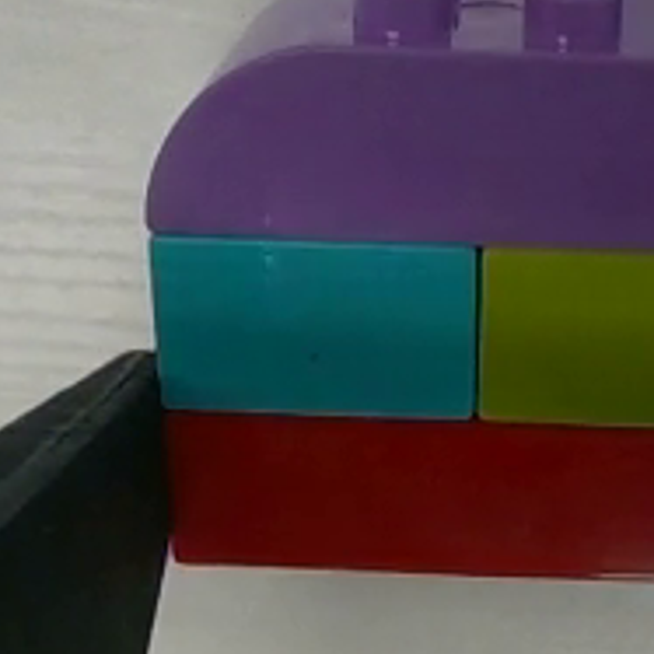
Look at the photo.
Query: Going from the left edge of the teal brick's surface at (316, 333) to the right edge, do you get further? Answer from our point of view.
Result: no
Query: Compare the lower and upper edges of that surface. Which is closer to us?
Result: the upper edge
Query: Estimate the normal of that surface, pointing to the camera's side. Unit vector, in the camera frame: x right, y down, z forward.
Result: [-0.15, 0.44, -0.89]
